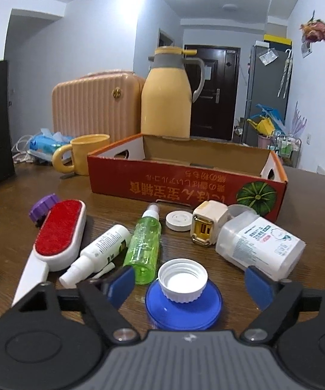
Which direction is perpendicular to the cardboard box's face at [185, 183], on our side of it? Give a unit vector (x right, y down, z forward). [-0.35, 0.44, -0.83]
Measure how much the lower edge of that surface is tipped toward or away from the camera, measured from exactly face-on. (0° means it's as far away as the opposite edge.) 24 degrees away from the camera
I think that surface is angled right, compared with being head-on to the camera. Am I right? No
